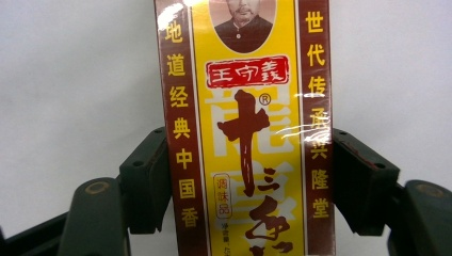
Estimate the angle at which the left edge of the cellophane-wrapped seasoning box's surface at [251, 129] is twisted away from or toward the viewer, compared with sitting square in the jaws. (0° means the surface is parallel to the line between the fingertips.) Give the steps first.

Normal (right, down, forward): [-0.02, 0.10, -1.00]
Line between the fingertips: [1.00, 0.00, 0.00]
Result: 1 degree away.

